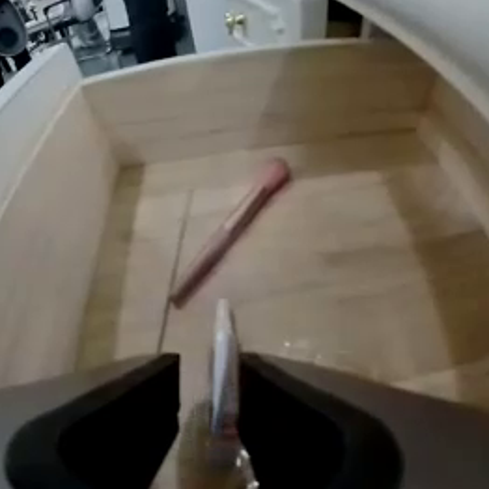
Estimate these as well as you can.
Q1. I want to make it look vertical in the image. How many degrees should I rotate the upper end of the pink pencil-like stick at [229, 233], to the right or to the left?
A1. Turn it 39° left.

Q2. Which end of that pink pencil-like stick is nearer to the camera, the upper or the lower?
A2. Lower.

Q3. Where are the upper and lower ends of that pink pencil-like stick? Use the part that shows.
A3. [286, 162] and [171, 304]

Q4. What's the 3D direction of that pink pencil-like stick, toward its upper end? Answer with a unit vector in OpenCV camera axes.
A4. [0.57, -0.75, 0.34]

